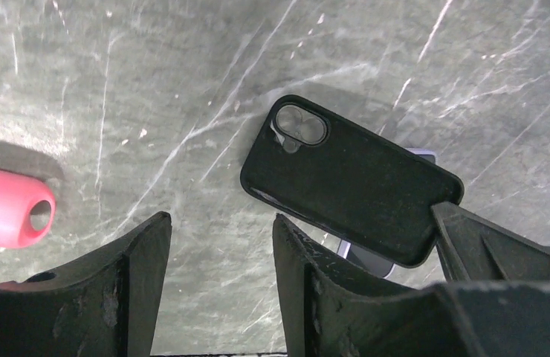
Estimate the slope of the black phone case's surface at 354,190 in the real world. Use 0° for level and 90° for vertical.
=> 30°
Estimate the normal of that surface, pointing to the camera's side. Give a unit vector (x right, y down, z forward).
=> x=0.04, y=0.13, z=-0.99
